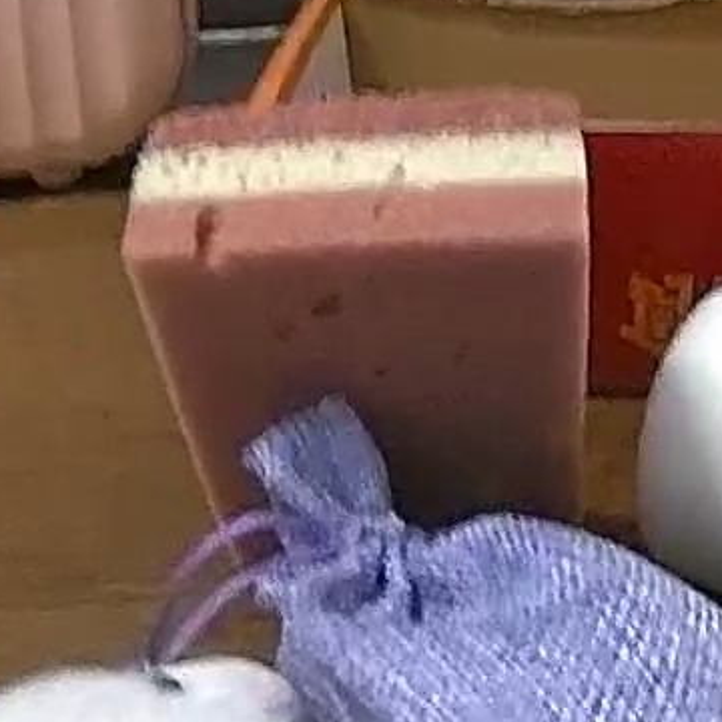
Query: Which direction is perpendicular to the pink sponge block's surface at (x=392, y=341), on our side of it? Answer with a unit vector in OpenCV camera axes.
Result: (-0.03, 0.73, -0.68)
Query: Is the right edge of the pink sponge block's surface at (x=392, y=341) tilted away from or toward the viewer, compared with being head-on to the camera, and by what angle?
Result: Toward by 1 degree.
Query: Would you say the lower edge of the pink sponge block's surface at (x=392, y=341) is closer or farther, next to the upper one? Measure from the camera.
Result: Farther.
